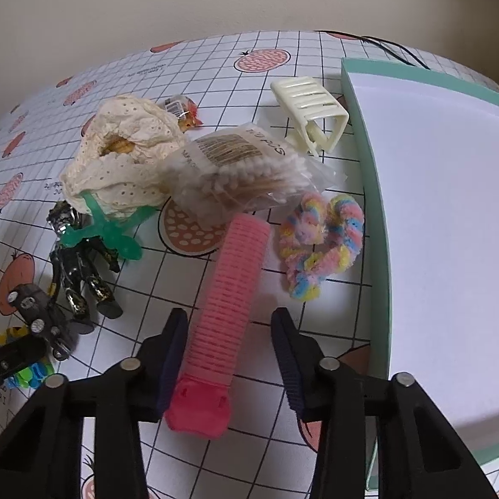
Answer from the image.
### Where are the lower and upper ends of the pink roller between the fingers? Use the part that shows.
(189, 435) and (252, 215)

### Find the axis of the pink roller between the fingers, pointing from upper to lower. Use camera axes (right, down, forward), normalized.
[-0.23, 0.89, -0.39]

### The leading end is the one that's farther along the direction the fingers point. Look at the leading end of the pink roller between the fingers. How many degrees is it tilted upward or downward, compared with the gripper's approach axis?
upward by 52 degrees

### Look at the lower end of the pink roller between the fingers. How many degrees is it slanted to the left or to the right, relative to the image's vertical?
to the left by 16 degrees

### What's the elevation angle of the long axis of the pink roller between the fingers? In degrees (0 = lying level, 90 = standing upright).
2 degrees

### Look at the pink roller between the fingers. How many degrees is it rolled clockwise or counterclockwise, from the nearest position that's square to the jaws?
clockwise by 19 degrees

